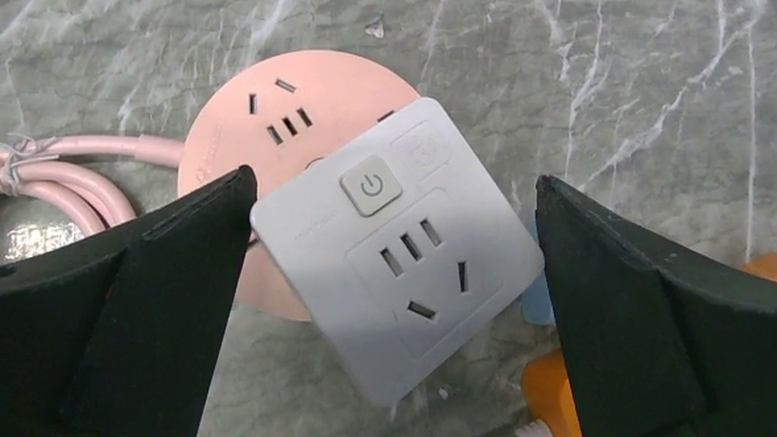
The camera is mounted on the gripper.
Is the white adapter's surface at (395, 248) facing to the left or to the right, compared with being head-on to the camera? To the right.
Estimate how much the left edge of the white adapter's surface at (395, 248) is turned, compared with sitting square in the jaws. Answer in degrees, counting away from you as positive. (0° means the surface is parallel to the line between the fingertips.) -13
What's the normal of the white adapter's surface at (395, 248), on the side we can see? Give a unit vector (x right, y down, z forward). (0.18, -0.07, -0.98)
